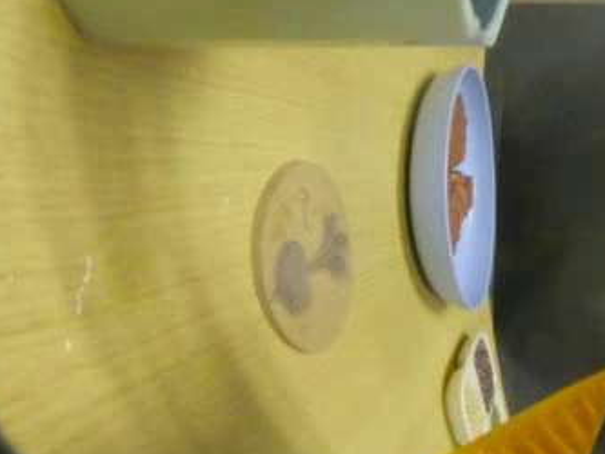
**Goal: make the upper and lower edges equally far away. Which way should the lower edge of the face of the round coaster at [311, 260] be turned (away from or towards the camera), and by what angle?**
turn it away from the camera by 6°

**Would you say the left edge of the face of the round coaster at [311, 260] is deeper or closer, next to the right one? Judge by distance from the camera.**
closer

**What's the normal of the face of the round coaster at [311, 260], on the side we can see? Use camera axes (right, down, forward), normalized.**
[0.90, -0.05, -0.44]

